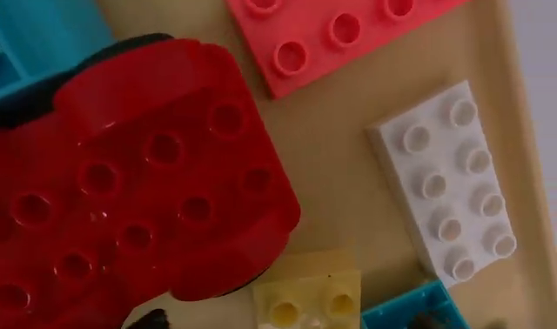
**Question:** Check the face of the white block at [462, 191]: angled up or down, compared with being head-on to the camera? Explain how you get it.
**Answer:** Normal (right, down, forward): x=0.16, y=0.09, z=-0.98
Result: Down

